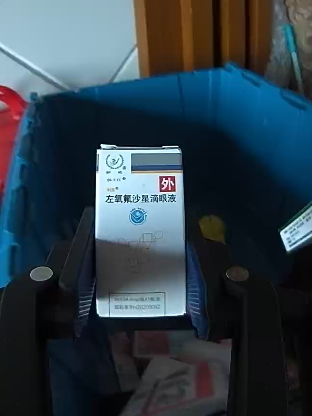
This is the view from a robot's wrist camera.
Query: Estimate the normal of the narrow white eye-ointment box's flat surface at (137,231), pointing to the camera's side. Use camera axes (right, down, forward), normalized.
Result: (0.07, -0.08, -0.99)
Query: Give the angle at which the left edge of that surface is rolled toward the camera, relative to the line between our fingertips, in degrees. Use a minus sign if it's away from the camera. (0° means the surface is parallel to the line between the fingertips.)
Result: 0
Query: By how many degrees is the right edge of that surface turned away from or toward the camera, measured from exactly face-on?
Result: 1 deg away from the camera
